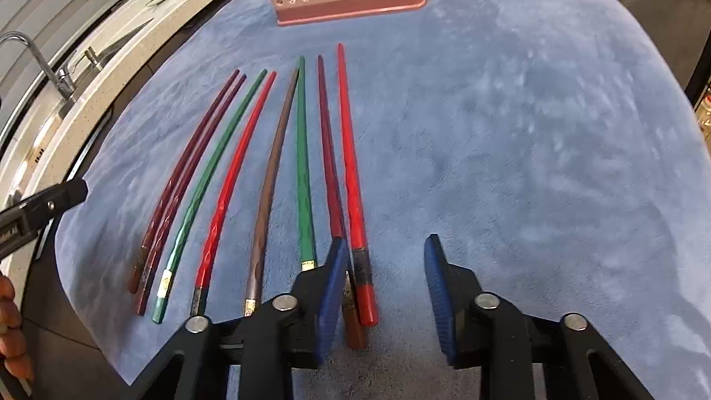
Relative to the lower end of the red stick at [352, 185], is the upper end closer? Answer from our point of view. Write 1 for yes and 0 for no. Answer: 0
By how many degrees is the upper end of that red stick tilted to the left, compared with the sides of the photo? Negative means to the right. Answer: 6
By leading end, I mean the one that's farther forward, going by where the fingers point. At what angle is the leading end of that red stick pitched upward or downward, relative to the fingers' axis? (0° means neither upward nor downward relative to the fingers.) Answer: 40° upward
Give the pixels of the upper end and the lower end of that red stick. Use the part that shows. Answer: [340, 43] and [370, 326]
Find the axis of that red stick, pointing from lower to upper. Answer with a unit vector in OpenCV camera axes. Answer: [-0.09, -0.85, 0.51]
